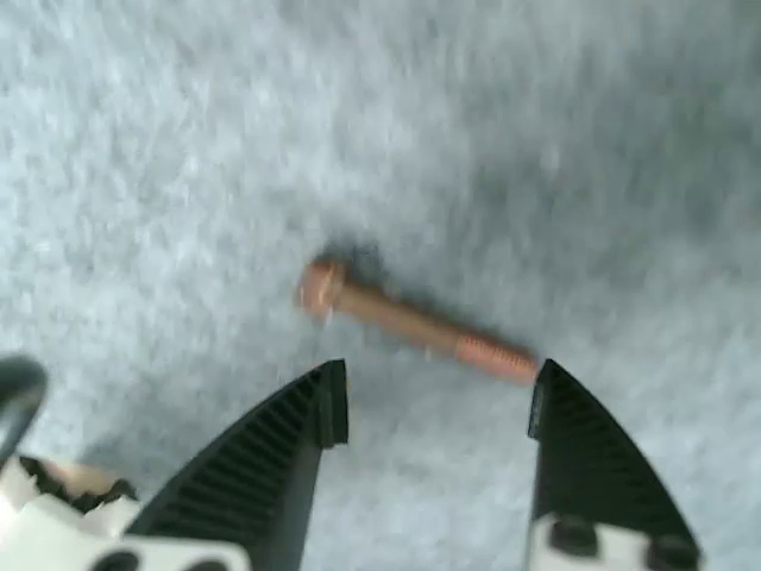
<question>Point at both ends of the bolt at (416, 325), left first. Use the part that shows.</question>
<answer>(301, 277) and (537, 376)</answer>
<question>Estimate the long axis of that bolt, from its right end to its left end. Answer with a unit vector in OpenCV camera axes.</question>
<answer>x=-0.91, y=-0.39, z=-0.12</answer>
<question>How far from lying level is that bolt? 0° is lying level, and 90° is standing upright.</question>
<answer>0 deg</answer>
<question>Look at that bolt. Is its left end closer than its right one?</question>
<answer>yes</answer>
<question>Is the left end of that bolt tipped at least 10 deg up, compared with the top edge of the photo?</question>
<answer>yes</answer>
